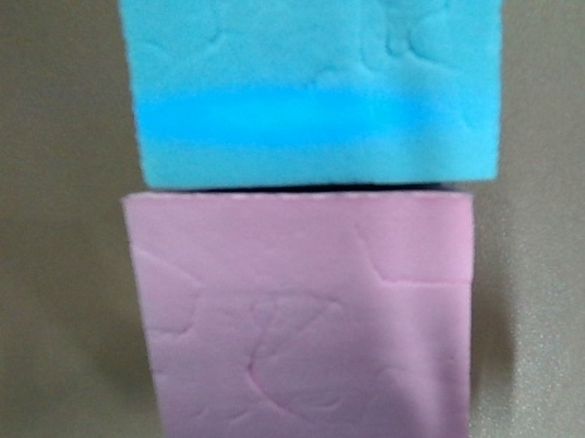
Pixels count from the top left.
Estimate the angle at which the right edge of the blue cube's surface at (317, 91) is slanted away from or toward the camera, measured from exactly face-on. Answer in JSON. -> {"direction": "toward", "degrees": 8}
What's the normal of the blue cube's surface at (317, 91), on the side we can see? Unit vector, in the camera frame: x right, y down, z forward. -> x=-0.19, y=0.12, z=-0.98
